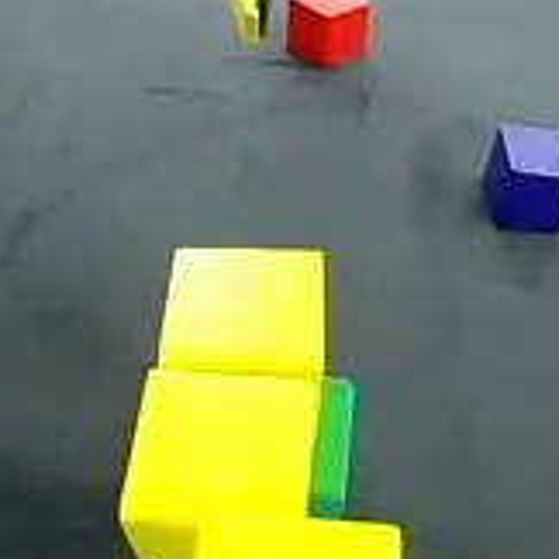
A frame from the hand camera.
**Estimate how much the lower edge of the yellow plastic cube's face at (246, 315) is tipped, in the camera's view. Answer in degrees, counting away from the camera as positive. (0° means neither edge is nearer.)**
-37

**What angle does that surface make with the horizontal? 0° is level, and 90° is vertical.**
2°

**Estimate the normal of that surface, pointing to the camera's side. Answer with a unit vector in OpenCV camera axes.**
x=0.02, y=-0.63, z=-0.77

